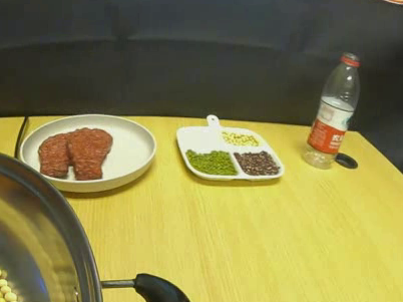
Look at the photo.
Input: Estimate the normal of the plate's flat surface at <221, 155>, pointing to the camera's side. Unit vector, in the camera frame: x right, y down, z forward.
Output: [0.13, -0.83, -0.53]
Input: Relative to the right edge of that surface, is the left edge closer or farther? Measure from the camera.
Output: Closer
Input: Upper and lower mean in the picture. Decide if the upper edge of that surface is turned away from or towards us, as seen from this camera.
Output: Away
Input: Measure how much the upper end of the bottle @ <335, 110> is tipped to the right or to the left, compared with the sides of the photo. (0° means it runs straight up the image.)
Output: 18 deg right
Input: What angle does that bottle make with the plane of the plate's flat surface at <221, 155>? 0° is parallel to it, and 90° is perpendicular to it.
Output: 77 deg
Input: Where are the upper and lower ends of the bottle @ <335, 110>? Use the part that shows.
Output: <351, 53> and <314, 166>
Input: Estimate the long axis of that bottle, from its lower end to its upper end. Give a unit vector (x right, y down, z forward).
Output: [0.22, -0.91, -0.35]
